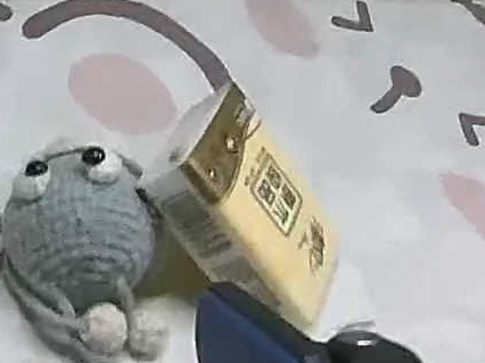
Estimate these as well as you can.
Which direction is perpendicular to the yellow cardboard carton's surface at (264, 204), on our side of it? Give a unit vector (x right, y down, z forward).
x=0.74, y=-0.35, z=-0.57
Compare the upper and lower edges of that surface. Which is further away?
the upper edge
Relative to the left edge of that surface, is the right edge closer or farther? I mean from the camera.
farther
